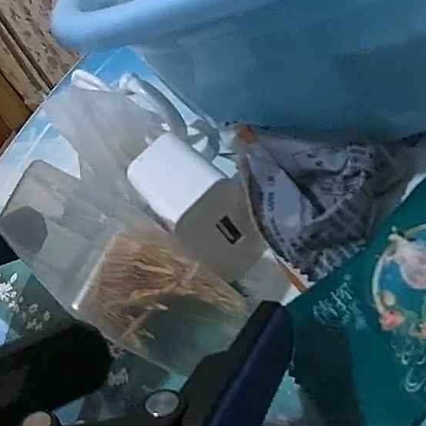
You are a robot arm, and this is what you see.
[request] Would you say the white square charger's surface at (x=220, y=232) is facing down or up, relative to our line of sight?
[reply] Down.
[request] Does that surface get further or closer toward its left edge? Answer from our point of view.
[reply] Closer.
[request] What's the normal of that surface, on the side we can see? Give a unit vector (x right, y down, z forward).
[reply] x=0.47, y=0.44, z=-0.77
